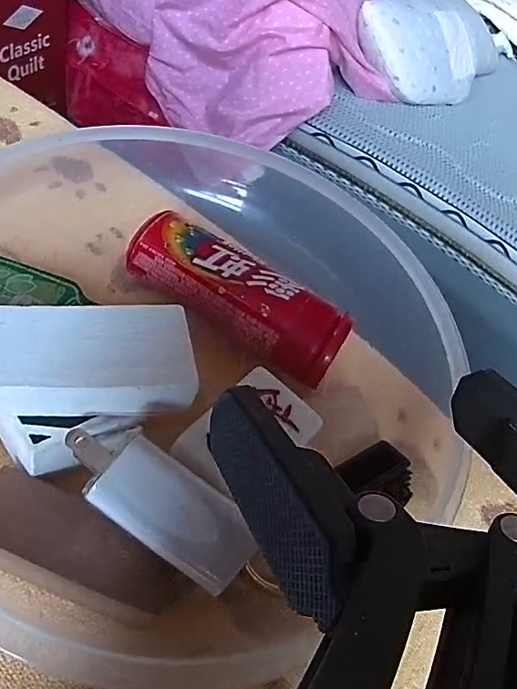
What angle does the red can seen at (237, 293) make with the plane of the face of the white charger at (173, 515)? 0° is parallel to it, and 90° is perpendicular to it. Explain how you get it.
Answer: Ends: right (335, 359); left (137, 229)
Axis, left to right (right, down, forward): [0.82, 0.56, -0.12]
Other normal: [0.15, -0.36, -0.92]
Result: 2°
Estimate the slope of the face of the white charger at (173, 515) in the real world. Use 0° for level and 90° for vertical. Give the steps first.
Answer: Normal (right, down, forward): [0.15, -0.36, -0.92]
Up: [0.30, -0.60, -0.75]
Result: 19°
